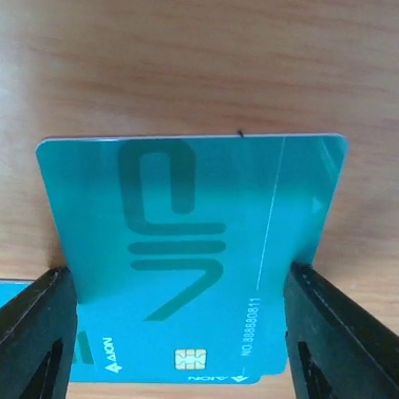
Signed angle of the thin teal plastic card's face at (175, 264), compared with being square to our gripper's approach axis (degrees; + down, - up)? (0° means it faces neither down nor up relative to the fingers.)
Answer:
11
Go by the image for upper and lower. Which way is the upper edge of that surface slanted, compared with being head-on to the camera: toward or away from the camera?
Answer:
toward the camera
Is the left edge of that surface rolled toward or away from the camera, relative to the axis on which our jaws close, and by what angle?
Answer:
1 deg toward the camera
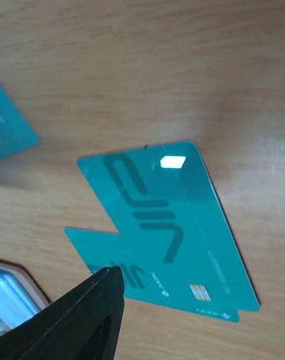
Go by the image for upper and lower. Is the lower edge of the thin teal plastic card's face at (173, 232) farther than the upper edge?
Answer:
yes
